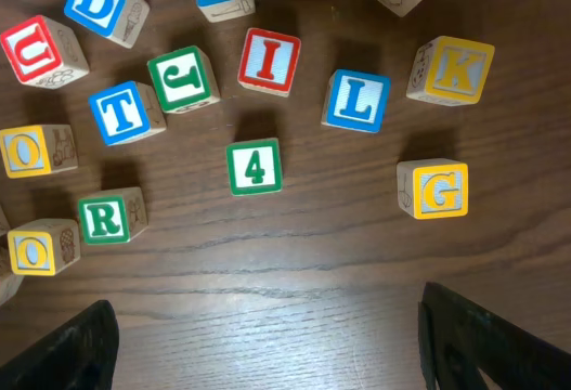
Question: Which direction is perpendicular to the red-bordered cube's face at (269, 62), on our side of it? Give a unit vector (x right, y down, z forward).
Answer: [0.00, 0.20, -0.98]

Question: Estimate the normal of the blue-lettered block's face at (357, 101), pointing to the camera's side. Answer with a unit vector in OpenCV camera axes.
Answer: [-0.01, 0.18, -0.98]

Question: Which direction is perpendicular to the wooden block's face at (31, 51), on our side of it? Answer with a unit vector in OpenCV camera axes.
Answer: [0.00, 0.20, -0.98]

